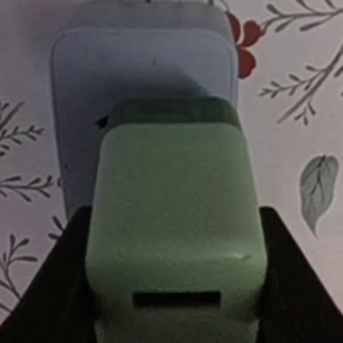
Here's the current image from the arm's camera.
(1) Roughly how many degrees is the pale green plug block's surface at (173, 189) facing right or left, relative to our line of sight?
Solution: left by 4°
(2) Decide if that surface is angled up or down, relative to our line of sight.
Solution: up
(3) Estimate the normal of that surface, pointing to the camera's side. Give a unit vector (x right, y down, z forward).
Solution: [-0.04, -0.77, -0.63]
